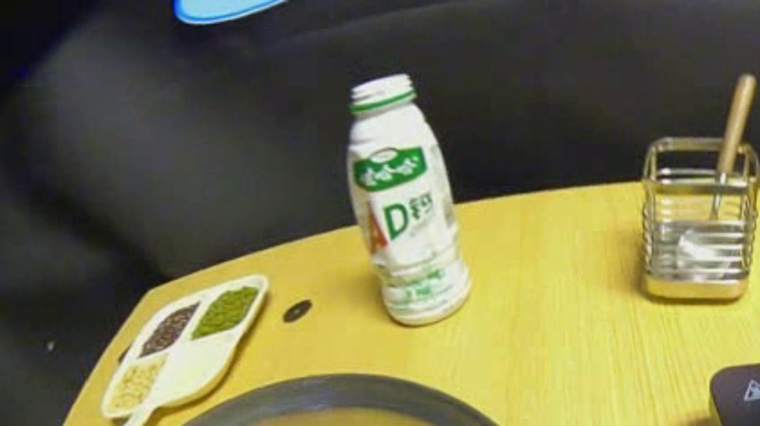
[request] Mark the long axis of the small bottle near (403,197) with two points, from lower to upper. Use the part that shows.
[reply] (439,318) and (380,78)
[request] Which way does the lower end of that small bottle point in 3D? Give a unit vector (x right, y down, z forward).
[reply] (0.30, 0.92, 0.26)
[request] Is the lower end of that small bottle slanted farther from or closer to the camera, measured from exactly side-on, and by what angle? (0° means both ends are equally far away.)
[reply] Farther from the camera by 15°
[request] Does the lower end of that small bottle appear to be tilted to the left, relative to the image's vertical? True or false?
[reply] False
